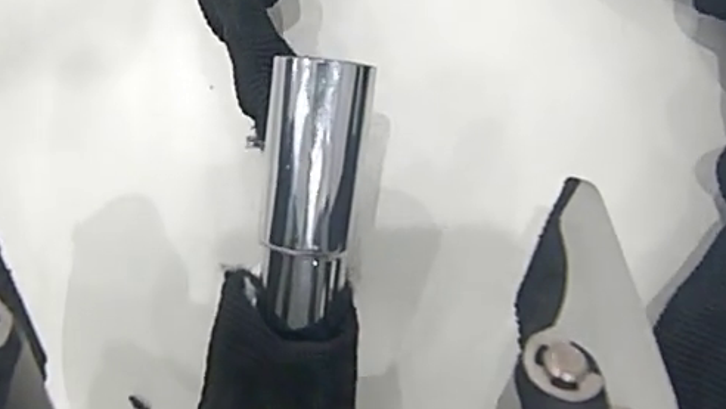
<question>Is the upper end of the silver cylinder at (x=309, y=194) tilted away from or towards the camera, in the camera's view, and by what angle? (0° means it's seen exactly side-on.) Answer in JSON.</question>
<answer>{"direction": "towards", "degrees": 6}</answer>
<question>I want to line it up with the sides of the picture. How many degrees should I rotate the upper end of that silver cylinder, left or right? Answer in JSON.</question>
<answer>{"turn": "left", "degrees": 5}</answer>
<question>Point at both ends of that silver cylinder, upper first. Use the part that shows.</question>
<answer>(x=321, y=58) and (x=297, y=331)</answer>
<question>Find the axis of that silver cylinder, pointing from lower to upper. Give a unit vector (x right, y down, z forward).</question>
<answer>x=0.10, y=-0.99, z=-0.10</answer>
